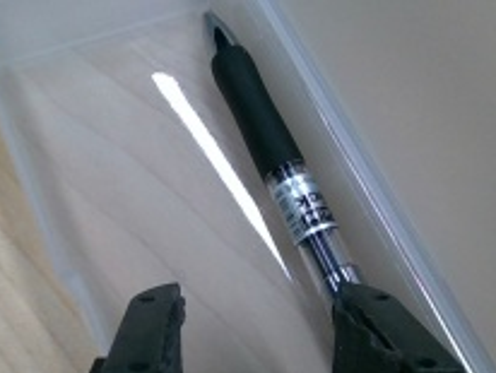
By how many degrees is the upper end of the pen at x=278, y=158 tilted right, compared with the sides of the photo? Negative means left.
-26
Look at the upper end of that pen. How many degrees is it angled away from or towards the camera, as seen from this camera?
26° away
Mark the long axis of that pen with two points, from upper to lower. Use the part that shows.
x=206, y=14 and x=344, y=290
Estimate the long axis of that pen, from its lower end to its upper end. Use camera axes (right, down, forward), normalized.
[-0.40, -0.83, 0.39]
